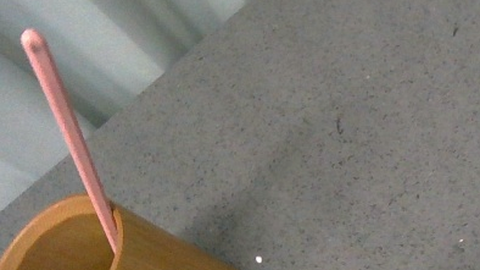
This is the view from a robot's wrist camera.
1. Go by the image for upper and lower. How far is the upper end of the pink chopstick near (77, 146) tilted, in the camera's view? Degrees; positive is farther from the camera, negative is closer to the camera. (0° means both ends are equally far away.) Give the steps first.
Ends: upper (29, 29); lower (119, 250)
Axis, lower to upper (right, down, forward): [-0.11, -0.84, -0.53]
Result: -31
